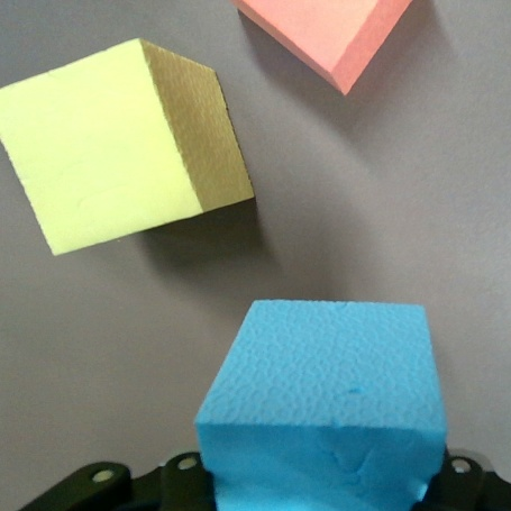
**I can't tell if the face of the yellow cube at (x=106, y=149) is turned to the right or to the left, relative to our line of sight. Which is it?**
to the left

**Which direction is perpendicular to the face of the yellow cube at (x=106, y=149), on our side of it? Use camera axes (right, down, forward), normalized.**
(-0.29, 0.21, -0.93)

